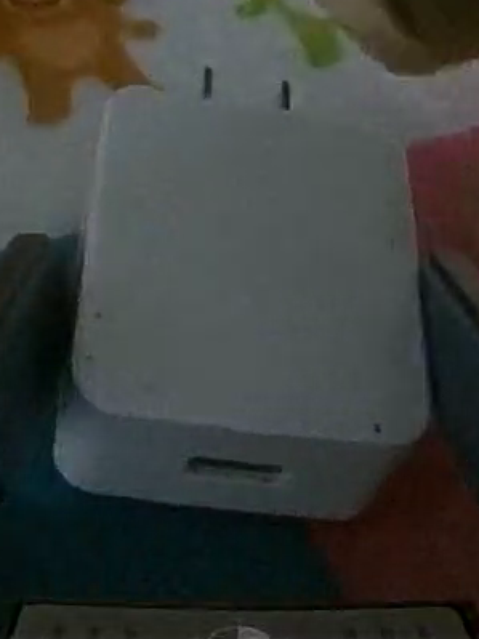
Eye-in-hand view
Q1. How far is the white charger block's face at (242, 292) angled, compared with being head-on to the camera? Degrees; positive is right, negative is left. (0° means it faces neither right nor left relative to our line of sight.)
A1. 8

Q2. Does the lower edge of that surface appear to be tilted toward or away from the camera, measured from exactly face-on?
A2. Toward.

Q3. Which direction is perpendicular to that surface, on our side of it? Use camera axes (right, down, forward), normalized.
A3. [0.12, -0.48, -0.87]

